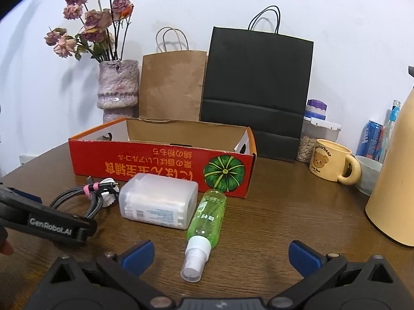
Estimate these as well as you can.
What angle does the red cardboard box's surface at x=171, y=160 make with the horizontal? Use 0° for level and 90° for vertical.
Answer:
87 degrees
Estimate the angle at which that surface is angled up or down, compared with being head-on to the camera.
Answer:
down by 24 degrees
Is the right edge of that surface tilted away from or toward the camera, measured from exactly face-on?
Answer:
toward the camera
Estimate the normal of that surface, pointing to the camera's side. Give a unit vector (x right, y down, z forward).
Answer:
[-0.15, 0.35, -0.92]
